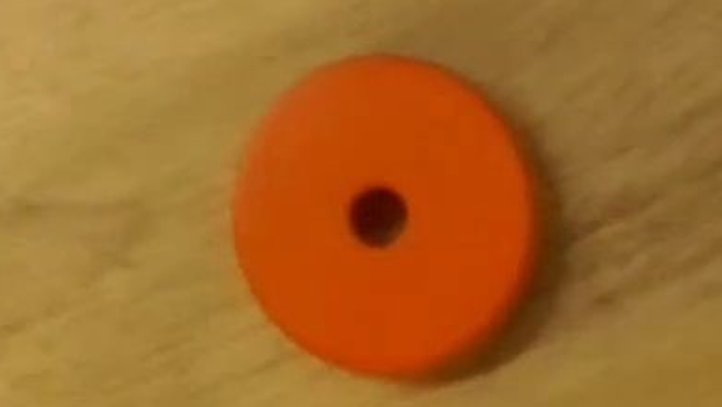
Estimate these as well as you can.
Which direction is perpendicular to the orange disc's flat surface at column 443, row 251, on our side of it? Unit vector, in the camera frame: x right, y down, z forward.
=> (-0.20, -0.04, -0.98)
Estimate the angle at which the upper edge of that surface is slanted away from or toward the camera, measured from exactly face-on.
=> away from the camera by 1°
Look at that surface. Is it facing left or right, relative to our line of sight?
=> left
